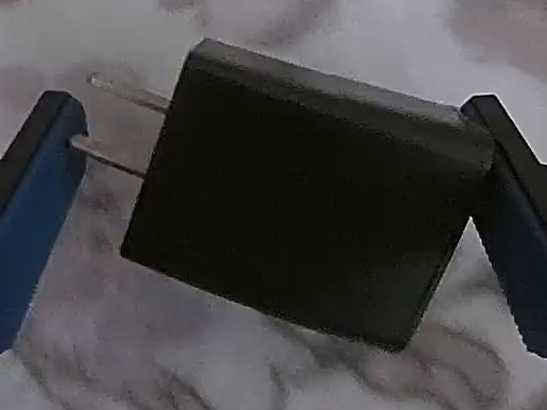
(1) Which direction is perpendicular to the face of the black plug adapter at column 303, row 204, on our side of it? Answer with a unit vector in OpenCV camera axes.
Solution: (-0.14, 0.35, -0.93)
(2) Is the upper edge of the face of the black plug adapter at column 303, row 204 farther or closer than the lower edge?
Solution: closer
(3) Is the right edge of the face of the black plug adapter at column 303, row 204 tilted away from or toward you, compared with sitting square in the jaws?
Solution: toward me
